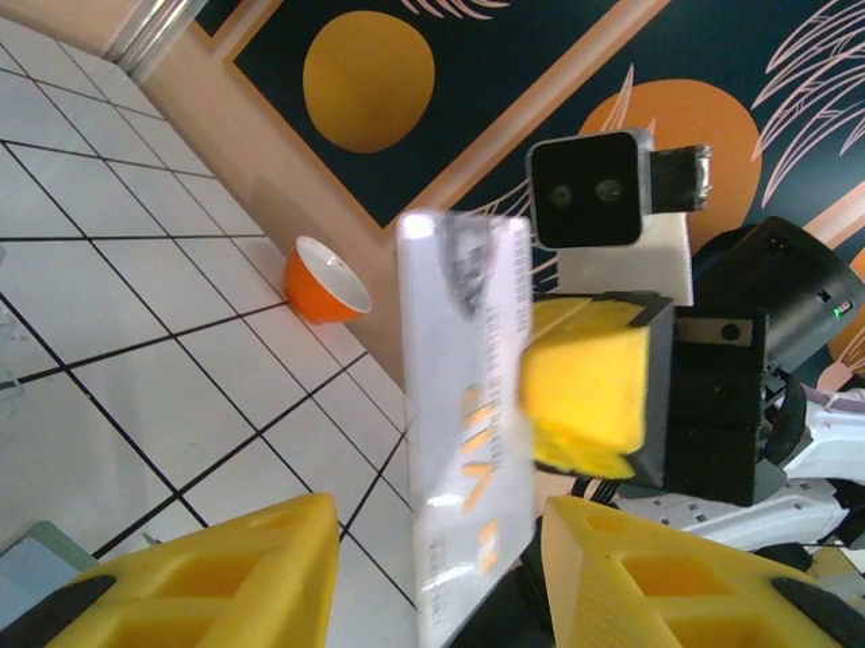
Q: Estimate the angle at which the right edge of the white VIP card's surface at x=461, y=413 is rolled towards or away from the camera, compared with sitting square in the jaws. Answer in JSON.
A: {"direction": "away", "degrees": 56}
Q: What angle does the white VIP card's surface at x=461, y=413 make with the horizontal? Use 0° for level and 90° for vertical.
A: 45°
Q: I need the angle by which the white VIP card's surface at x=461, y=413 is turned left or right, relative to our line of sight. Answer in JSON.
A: {"direction": "right", "degrees": 59}
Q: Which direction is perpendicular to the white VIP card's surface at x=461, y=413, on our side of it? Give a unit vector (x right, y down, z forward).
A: (0.82, 0.04, -0.57)
